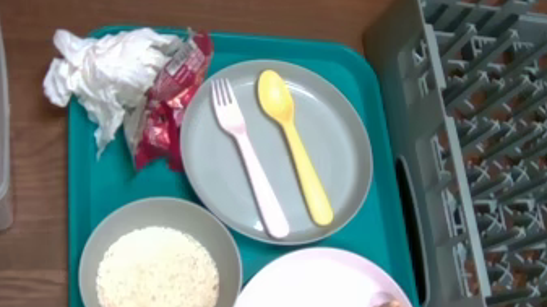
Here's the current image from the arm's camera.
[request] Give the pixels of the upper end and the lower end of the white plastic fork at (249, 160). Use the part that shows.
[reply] (215, 79) and (283, 237)
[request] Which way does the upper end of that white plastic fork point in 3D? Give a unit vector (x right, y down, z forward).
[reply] x=-0.39, y=-0.89, z=0.23
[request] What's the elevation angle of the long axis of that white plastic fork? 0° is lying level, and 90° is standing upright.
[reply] 4°
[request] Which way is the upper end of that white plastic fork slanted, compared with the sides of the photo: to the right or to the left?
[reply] left
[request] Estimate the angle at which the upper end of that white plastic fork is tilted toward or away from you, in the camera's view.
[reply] away by 14°
